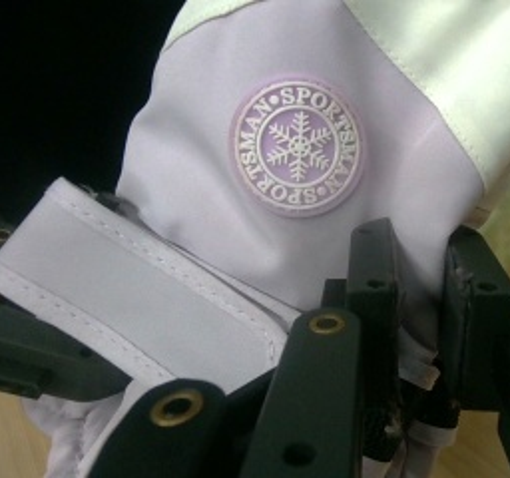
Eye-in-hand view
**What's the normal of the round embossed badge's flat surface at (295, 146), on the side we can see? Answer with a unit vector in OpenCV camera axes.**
(-0.24, 0.09, -0.97)

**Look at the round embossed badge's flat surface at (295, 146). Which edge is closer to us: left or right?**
the right edge

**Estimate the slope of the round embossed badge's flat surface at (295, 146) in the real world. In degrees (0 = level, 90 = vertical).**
44°

